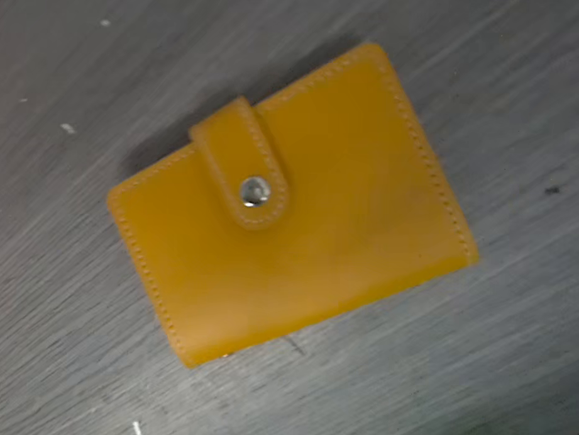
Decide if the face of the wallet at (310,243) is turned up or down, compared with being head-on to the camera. down
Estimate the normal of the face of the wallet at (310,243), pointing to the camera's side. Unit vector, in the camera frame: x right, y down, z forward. x=0.05, y=0.14, z=-0.99
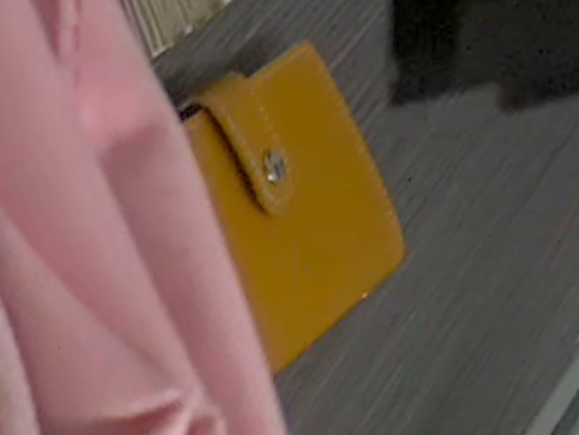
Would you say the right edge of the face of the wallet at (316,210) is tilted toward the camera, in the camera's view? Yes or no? no
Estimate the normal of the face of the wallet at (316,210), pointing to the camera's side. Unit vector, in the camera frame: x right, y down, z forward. x=0.76, y=-0.34, z=-0.55
